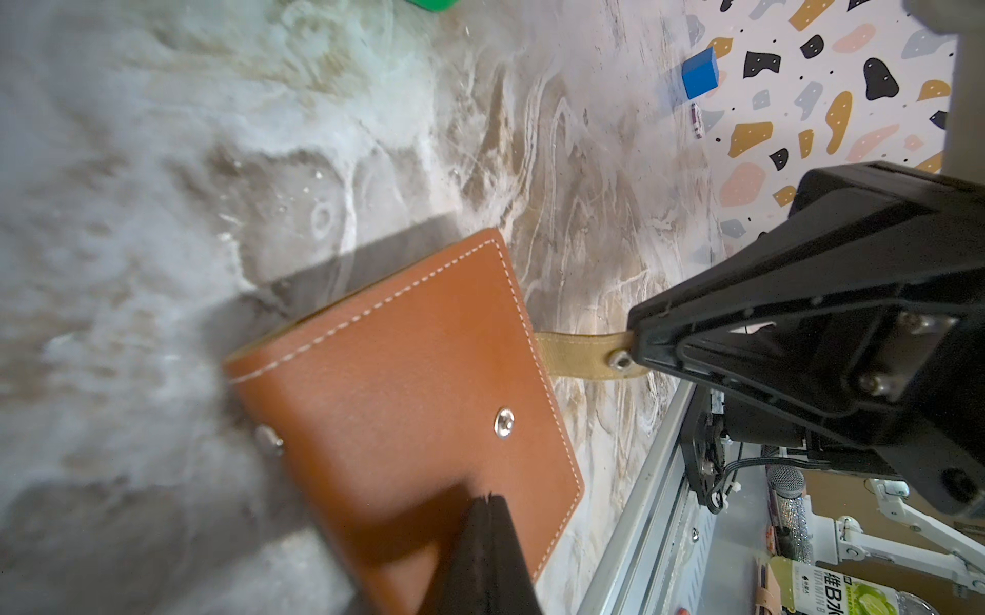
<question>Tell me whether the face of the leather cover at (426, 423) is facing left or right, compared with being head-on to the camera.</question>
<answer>Right</answer>
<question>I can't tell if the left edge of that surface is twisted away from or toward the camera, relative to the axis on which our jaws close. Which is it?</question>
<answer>Toward</answer>
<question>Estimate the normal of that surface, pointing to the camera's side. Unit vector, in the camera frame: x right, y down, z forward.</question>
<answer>x=0.71, y=-0.08, z=-0.70</answer>
